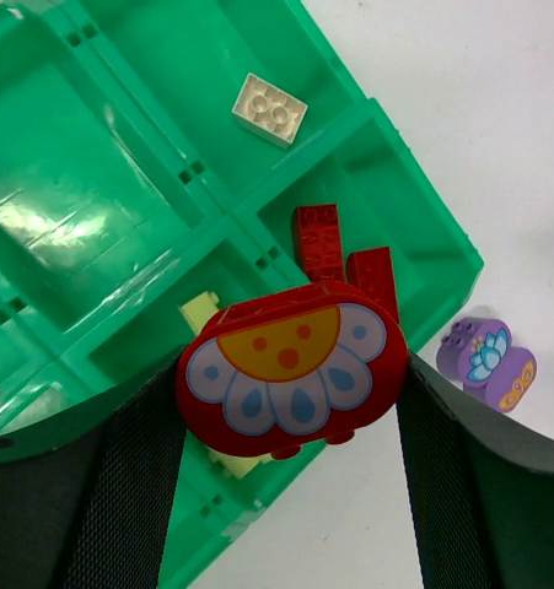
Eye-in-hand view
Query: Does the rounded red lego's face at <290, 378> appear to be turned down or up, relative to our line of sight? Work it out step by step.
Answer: Normal (right, down, forward): x=0.02, y=0.08, z=-1.00
Result: down
